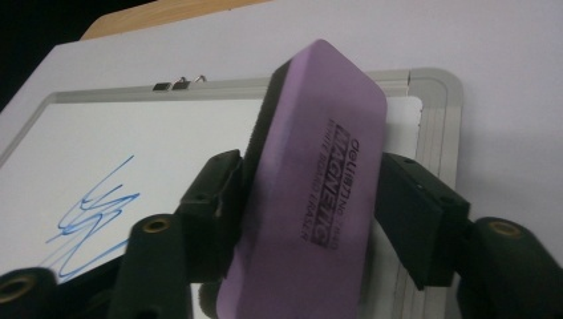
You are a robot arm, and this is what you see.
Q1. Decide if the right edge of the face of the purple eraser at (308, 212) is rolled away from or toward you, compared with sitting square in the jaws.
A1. Away

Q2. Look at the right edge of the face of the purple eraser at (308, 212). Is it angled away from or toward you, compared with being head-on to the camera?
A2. Away

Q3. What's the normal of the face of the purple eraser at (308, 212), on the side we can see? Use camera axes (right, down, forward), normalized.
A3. (0.47, -0.17, -0.87)

